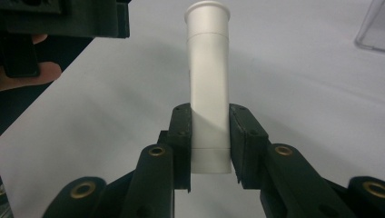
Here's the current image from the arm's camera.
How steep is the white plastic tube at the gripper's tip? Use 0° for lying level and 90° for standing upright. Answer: 22 deg
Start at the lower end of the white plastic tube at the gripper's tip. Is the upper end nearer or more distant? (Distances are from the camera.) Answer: more distant
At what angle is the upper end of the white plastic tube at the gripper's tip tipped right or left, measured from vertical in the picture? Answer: 1 deg left
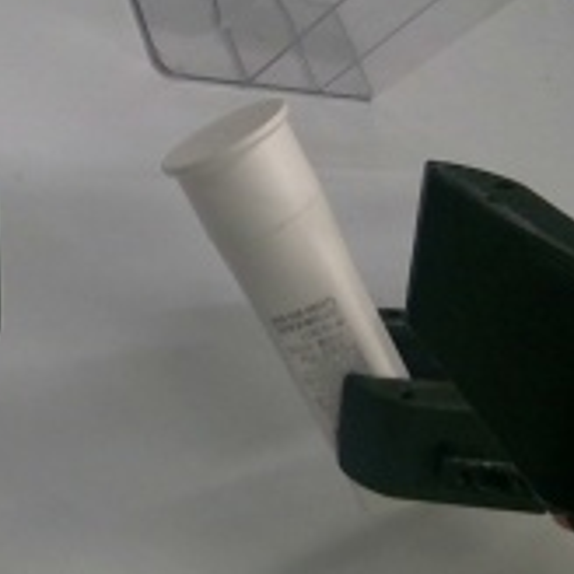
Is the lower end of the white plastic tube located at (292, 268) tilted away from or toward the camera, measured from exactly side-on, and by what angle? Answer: 22 deg away from the camera
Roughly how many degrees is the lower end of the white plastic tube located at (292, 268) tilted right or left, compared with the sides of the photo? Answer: 27 deg right
